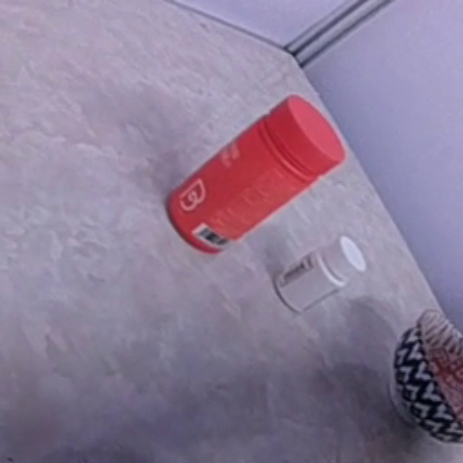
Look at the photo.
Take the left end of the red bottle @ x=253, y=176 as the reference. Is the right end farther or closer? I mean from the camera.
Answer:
closer
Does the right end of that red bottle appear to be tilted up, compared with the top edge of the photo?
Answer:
yes
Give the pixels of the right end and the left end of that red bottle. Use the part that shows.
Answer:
x=326, y=119 and x=181, y=235
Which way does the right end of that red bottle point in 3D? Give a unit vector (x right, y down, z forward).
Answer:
[0.69, -0.55, -0.47]
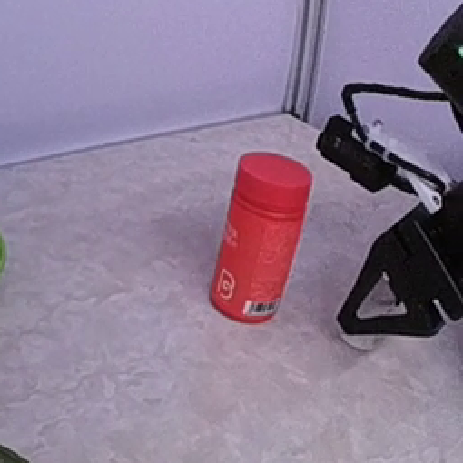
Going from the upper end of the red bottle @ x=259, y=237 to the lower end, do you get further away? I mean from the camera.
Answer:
yes
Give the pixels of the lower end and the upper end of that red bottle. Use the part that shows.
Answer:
x=239, y=320 and x=276, y=154
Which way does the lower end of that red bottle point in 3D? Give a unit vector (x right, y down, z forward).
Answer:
[-0.18, 0.88, 0.45]
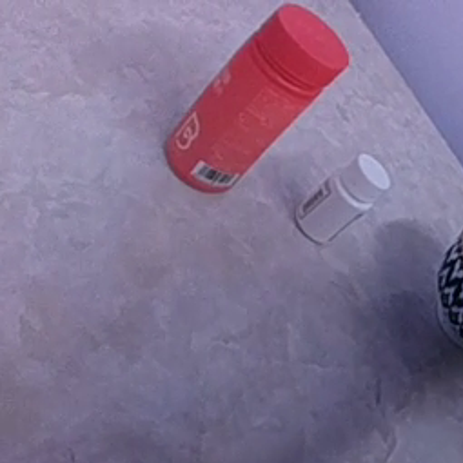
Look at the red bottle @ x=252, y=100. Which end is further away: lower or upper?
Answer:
lower
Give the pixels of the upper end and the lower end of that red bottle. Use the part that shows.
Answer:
x=325, y=24 and x=184, y=182
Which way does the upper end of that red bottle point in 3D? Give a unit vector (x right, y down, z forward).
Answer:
[0.54, -0.60, -0.59]
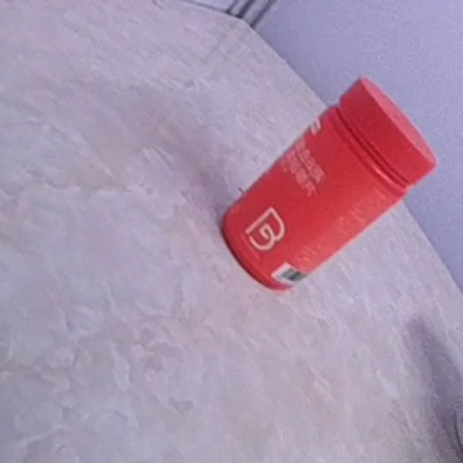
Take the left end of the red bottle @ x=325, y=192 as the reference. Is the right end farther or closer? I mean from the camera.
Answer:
closer
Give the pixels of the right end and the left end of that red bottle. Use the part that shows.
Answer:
x=403, y=113 and x=245, y=268
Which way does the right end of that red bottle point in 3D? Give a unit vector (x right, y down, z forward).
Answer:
[0.64, -0.63, -0.44]
